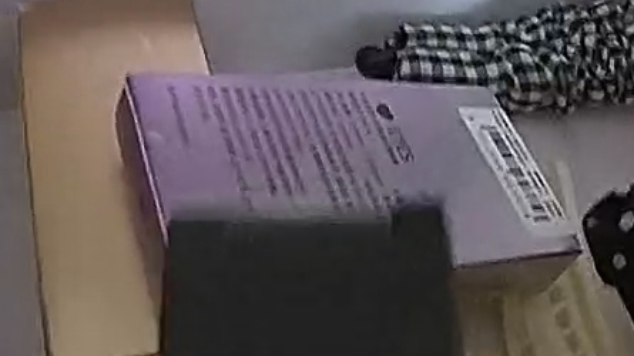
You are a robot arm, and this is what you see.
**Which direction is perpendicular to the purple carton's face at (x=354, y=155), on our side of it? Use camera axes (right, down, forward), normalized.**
[0.36, -0.61, -0.70]

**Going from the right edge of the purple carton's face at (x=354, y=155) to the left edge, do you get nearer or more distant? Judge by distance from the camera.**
Nearer.

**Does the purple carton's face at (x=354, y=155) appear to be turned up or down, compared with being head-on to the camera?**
Up.

